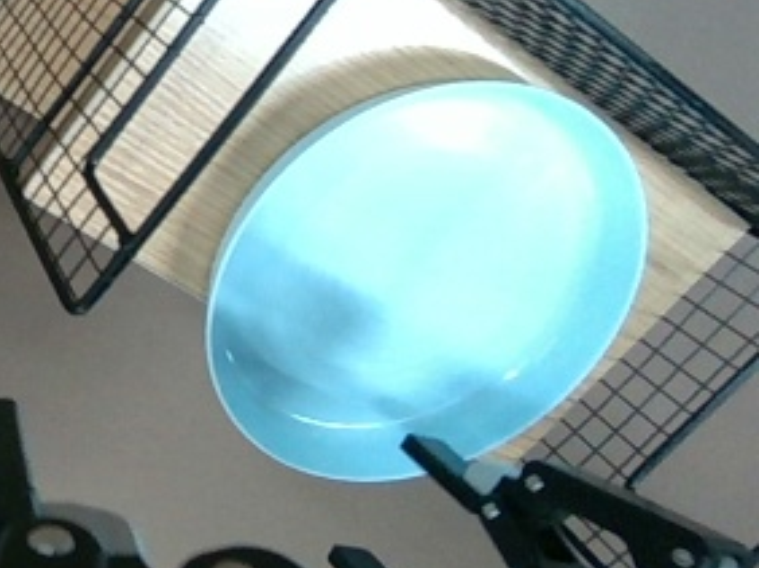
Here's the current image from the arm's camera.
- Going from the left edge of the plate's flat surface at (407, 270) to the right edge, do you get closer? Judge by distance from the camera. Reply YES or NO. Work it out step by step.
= Normal (right, down, forward): x=0.44, y=0.53, z=-0.72
Result: NO
